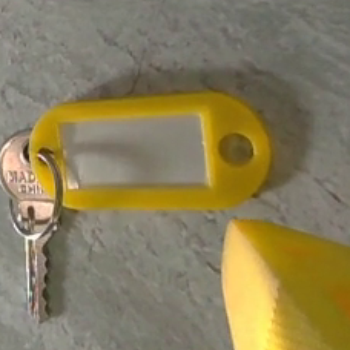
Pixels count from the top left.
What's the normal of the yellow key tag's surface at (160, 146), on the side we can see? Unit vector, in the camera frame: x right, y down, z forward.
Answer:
[-0.25, 0.33, -0.91]
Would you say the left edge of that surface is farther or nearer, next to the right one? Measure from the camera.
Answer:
Farther
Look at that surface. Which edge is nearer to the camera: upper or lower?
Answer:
The upper edge
